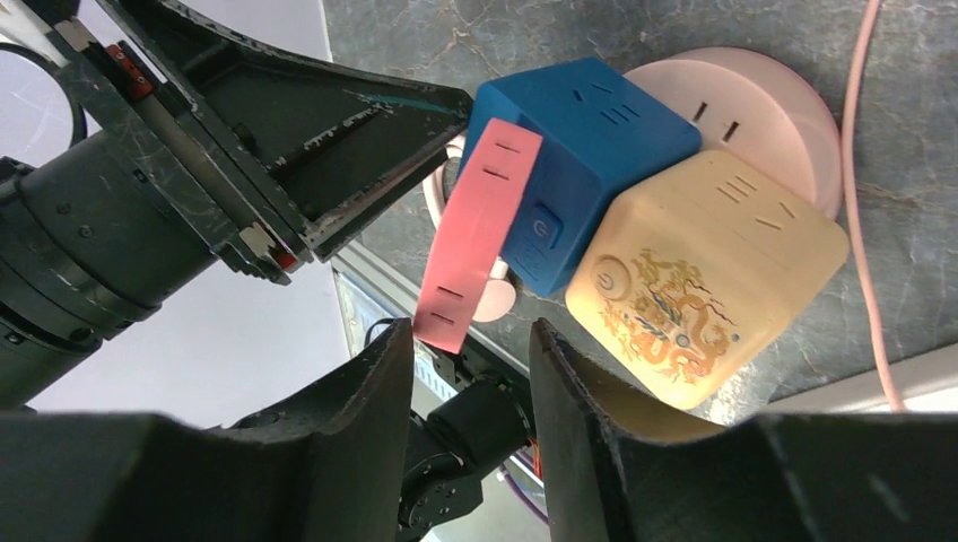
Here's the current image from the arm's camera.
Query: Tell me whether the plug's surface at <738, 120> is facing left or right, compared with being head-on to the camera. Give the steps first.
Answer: Normal (right, down, forward): (-0.74, 0.31, -0.60)
Result: left
